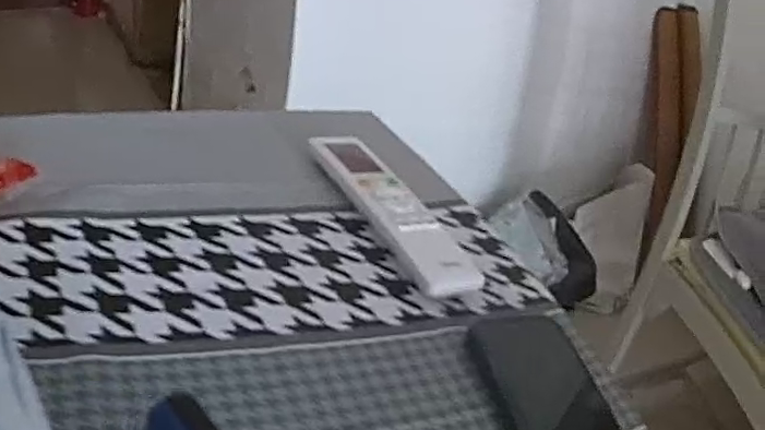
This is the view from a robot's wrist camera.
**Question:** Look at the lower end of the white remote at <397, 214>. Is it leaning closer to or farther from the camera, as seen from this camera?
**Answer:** closer to the camera

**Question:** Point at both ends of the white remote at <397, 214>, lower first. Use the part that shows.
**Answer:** <469, 305> and <318, 129>

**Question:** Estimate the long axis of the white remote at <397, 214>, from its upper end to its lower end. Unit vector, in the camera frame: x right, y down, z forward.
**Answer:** (0.49, 0.52, -0.70)

